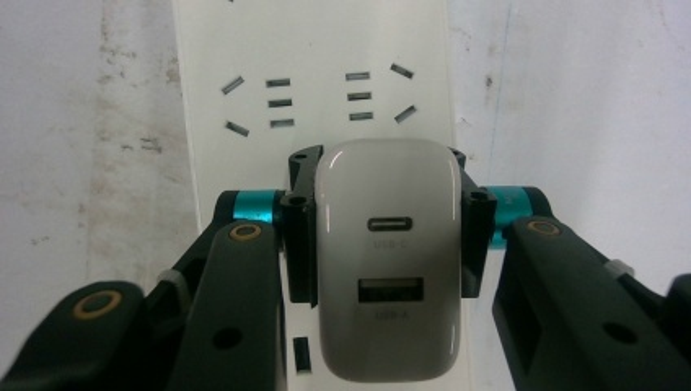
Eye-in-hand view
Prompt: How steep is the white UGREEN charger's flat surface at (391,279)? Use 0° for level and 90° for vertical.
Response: 3 degrees.

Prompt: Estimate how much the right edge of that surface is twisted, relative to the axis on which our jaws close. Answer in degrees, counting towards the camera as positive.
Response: 1

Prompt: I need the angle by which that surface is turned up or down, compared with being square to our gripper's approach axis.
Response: 15 degrees up.

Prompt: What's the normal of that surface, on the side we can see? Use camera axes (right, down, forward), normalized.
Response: [-0.02, 0.05, -1.00]

